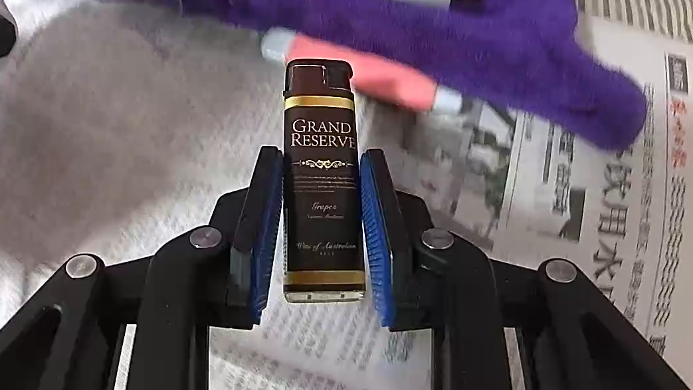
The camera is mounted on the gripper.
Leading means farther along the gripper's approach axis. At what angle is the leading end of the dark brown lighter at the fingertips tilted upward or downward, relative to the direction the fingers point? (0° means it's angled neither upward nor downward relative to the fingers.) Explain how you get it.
Ends: upper <314, 58>; lower <330, 301>
Axis, lower to upper (right, down, forward): [-0.08, -0.99, 0.15]
Fingers: [-0.06, -0.56, 0.83]
Result: 47° up
